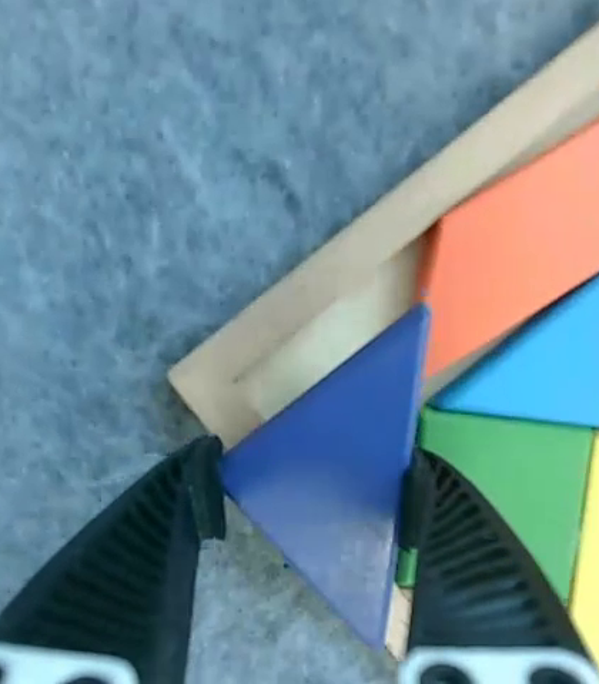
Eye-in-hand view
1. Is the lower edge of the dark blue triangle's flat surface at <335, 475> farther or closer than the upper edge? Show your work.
Normal (right, down, forward): x=-0.17, y=0.08, z=-0.98
Result: farther
